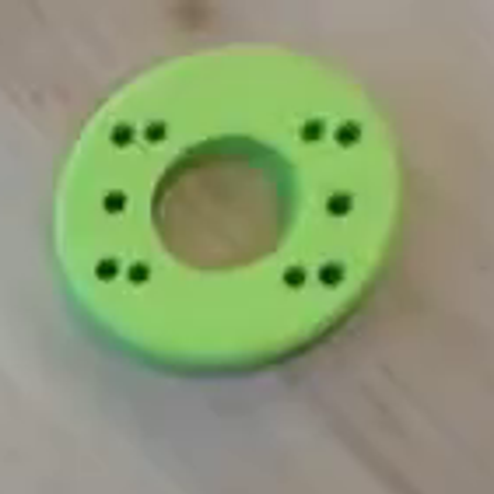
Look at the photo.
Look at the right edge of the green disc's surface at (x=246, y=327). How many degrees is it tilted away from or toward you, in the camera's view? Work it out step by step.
Normal (right, down, forward): [0.15, -0.26, -0.95]
Result: 9 deg away
